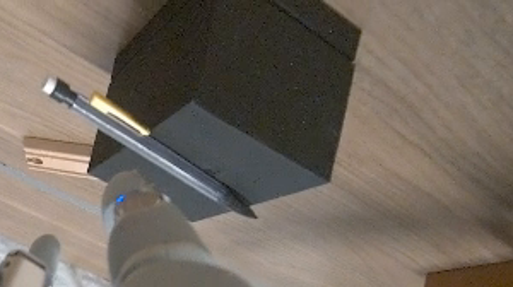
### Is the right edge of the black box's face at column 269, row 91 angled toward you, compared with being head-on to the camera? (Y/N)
N

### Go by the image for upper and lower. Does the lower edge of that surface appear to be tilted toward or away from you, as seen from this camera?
Toward

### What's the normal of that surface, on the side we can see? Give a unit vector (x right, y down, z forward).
[0.74, -0.29, -0.61]

